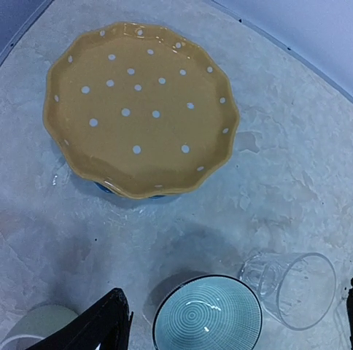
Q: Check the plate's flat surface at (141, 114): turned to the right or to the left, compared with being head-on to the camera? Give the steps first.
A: Normal (right, down, forward): (0.32, -0.25, -0.91)
Result: Right
